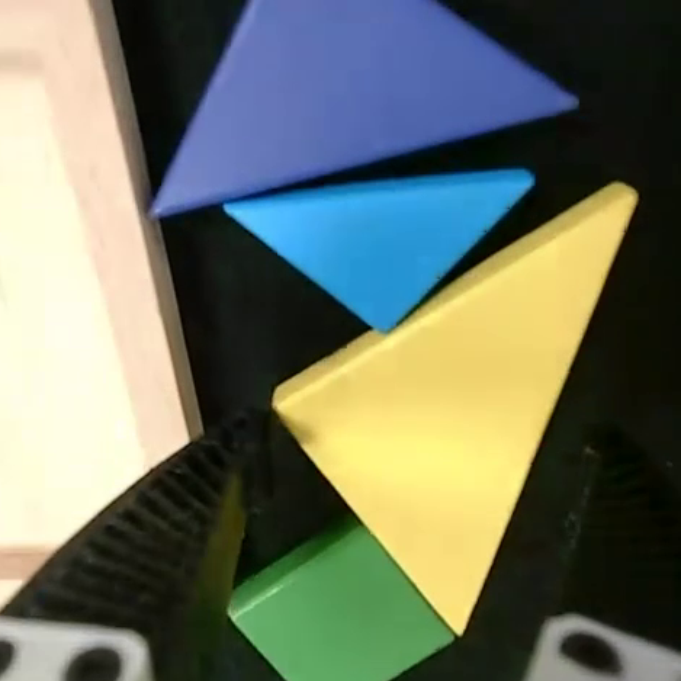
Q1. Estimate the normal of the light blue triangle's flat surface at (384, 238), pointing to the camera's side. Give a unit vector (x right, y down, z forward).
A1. (-0.03, 0.47, -0.88)

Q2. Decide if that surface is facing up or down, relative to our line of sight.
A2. Down.

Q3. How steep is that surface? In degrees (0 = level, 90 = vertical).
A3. 3 degrees.

